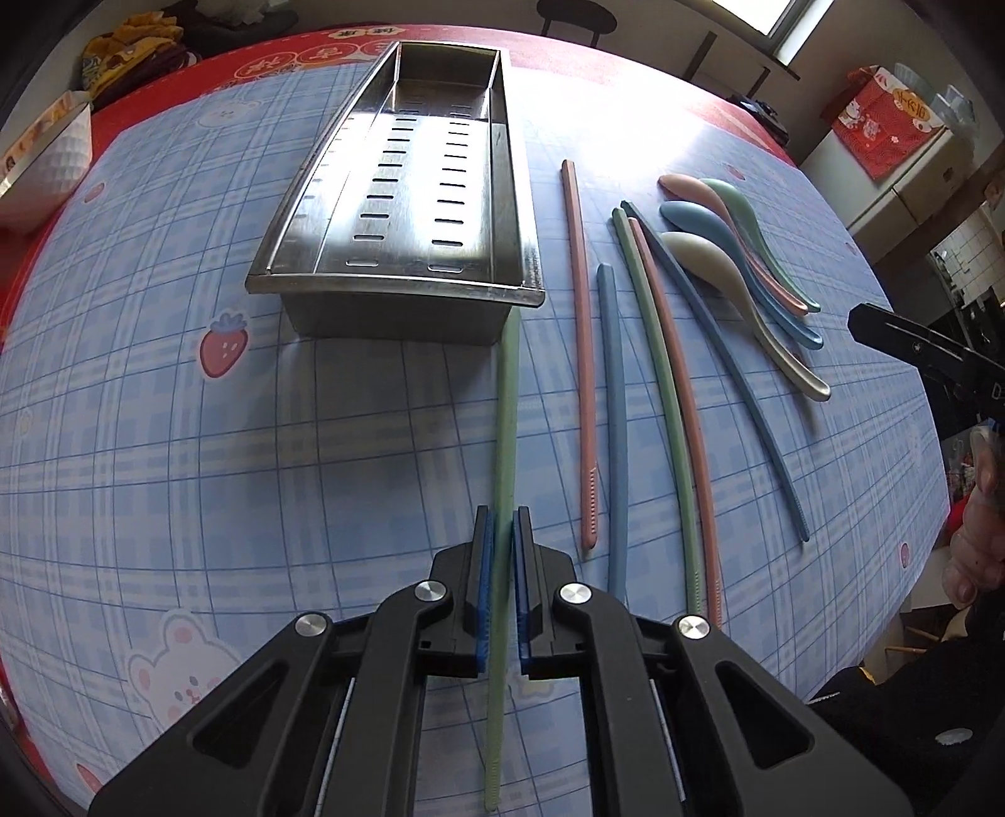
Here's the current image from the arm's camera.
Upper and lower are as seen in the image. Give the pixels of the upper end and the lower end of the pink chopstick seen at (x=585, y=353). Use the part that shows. (x=567, y=159) and (x=587, y=548)
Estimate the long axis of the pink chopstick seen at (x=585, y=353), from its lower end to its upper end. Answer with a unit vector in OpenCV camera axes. [0.05, -0.93, 0.36]
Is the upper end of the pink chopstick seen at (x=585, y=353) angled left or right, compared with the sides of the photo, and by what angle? 3 degrees left.
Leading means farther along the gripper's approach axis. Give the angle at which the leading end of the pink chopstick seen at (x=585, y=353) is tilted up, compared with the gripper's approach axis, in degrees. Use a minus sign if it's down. 55
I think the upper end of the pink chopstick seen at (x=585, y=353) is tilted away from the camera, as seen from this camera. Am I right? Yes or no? Yes.
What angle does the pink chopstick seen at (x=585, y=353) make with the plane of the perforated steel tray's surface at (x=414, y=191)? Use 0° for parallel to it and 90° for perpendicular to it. 1 degree.
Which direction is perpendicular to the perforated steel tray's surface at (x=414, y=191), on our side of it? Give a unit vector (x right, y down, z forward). [0.20, -0.35, -0.91]
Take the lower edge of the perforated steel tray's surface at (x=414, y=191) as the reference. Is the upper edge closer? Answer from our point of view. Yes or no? No.
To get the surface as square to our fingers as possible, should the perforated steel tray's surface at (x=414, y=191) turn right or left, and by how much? Turn it 13 degrees left.
